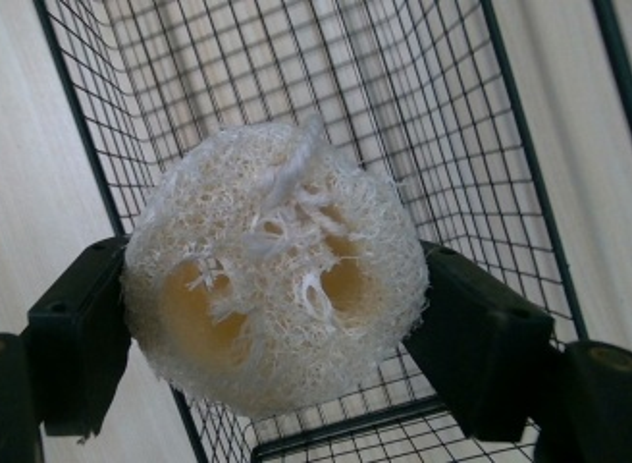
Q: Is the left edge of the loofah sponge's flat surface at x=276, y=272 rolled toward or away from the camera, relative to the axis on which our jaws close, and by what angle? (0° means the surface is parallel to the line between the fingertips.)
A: 4 degrees away
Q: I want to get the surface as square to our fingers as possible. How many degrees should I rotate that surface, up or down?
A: turn it 3 degrees down
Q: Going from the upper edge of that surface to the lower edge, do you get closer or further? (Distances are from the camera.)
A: further
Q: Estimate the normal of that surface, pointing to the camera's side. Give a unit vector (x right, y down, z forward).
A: [0.14, 0.26, -0.95]
